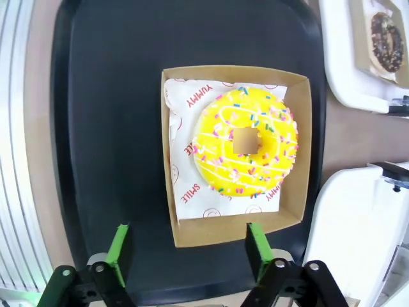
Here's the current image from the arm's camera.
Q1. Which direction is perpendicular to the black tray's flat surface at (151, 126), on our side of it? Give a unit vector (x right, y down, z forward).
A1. x=0.24, y=0.16, z=-0.96

